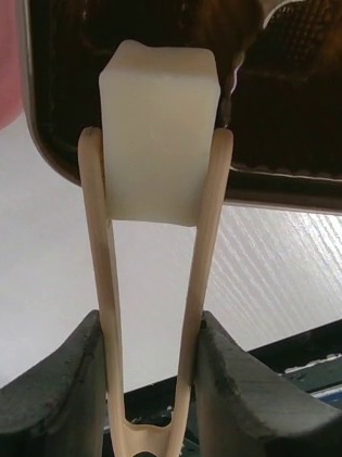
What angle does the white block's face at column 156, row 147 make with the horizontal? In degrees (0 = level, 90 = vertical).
11°

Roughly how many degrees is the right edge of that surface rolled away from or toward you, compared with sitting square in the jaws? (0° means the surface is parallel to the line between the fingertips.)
1° toward

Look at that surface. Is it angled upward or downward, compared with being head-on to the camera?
down

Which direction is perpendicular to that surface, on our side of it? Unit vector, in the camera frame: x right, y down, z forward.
(0.01, 0.58, -0.82)

